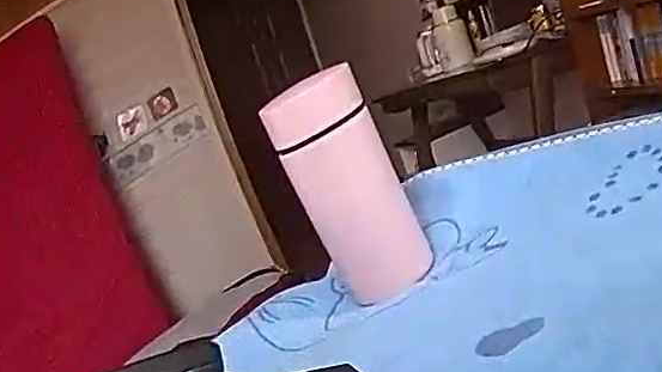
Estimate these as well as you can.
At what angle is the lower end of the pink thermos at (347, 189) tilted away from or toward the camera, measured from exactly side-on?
Away by 15 deg.
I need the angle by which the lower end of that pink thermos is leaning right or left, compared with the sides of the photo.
Right by 24 deg.
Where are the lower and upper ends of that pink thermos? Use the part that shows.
(399, 298) and (301, 80)
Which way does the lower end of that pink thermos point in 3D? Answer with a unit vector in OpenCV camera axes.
[0.45, 0.86, 0.24]
